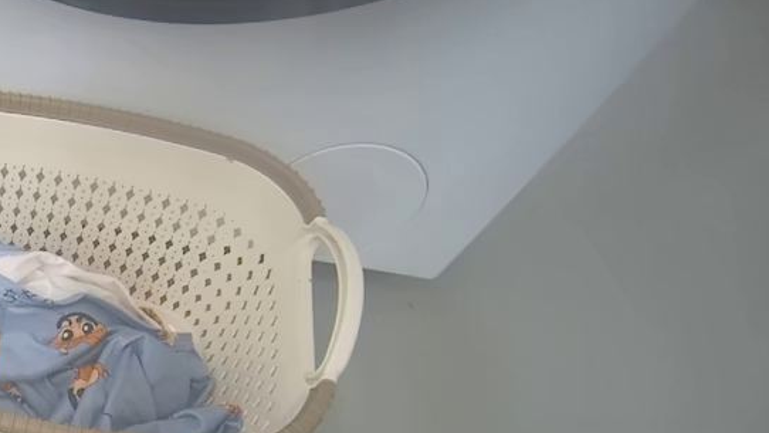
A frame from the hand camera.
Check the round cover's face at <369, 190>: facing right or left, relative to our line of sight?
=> Right
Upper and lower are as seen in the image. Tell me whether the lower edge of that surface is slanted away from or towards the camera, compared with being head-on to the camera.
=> Away
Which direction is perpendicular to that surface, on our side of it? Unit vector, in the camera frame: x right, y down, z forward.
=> x=0.16, y=0.75, z=-0.64
